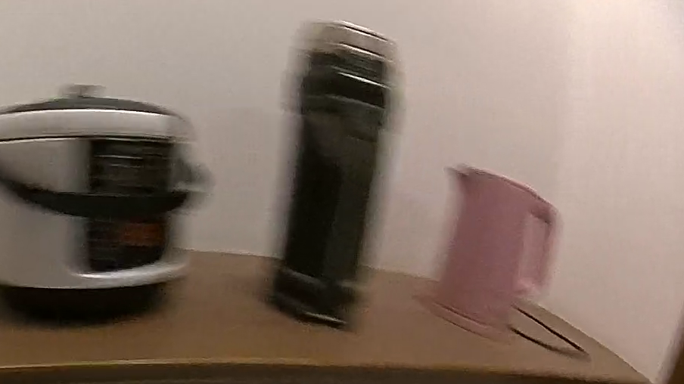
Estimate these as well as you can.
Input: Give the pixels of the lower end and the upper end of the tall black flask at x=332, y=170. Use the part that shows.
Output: x=306, y=319 and x=349, y=24
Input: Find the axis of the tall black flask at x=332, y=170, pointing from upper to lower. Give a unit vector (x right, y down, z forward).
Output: (-0.19, 0.98, 0.02)
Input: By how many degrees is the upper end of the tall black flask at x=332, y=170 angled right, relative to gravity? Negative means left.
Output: -1
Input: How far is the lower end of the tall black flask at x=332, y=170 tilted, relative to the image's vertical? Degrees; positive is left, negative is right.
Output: 8
